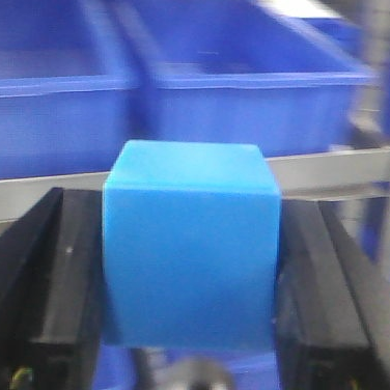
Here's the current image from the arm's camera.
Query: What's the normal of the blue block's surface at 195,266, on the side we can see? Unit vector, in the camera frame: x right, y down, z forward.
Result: (0.01, 0.46, -0.89)
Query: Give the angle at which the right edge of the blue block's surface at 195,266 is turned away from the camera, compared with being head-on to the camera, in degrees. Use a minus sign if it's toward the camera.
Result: 1
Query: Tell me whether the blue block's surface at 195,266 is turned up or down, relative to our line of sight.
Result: Down
